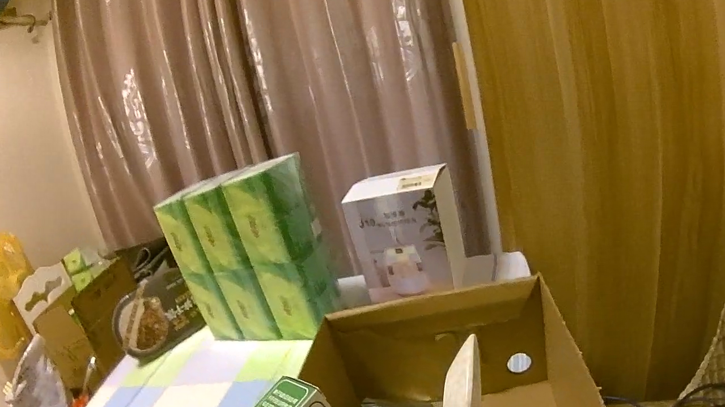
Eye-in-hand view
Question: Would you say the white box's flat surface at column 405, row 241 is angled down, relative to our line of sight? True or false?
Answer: true

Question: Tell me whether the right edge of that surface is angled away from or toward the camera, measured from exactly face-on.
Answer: toward

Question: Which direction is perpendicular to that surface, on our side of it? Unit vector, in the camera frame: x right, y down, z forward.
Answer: x=-0.33, y=0.31, z=-0.89

